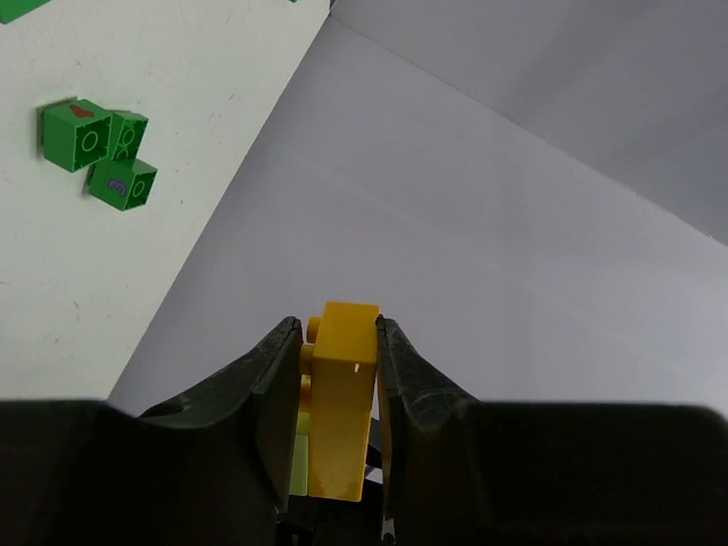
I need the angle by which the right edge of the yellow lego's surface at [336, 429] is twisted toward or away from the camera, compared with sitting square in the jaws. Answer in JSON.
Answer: {"direction": "none", "degrees": 0}
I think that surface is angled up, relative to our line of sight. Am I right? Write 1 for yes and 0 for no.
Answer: 0
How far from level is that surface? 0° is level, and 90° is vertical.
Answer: 81°
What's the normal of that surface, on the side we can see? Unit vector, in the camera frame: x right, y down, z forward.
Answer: [0.01, 0.47, -0.88]
